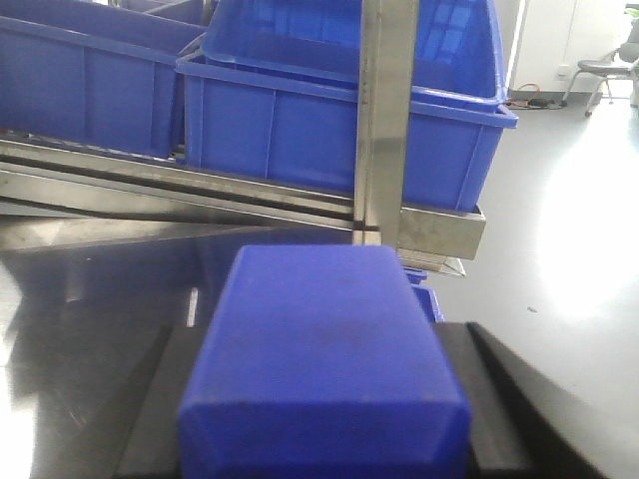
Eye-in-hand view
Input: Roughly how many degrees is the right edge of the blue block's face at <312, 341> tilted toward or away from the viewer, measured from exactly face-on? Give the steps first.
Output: Normal (right, down, forward): x=-0.02, y=-0.91, z=-0.41
Result: Toward by 3°
